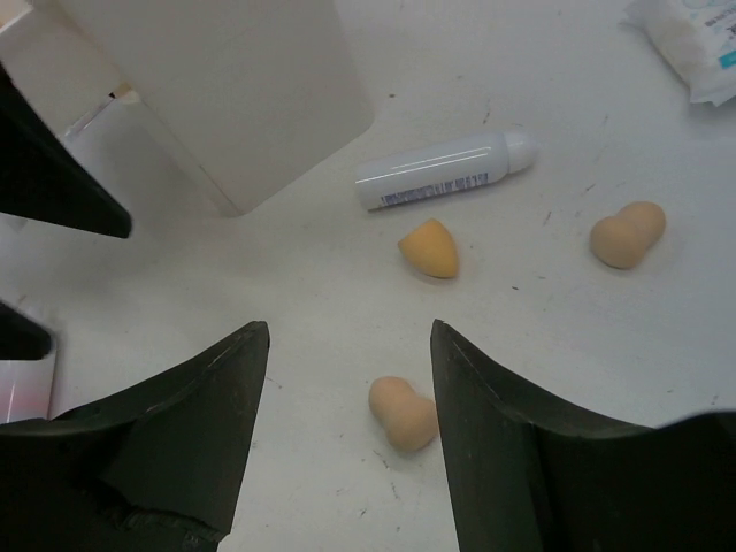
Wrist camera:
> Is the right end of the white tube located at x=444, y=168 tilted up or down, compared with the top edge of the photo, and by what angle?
up by 14 degrees
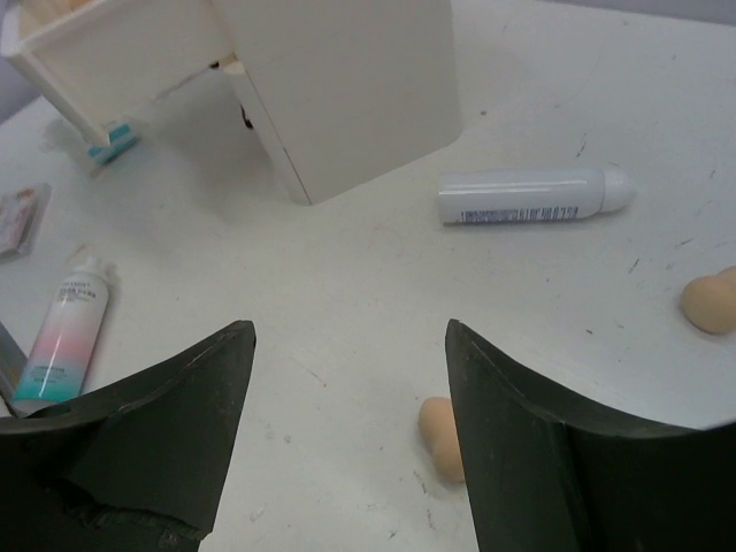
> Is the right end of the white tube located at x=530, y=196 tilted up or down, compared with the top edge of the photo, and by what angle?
up by 2 degrees
